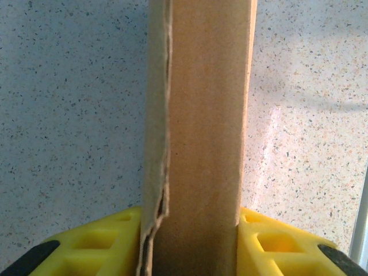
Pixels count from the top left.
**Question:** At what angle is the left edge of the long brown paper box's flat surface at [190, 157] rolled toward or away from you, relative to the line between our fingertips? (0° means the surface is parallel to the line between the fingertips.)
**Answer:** 0 deg

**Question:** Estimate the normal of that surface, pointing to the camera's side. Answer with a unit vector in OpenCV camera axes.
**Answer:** (-0.03, 0.02, -1.00)

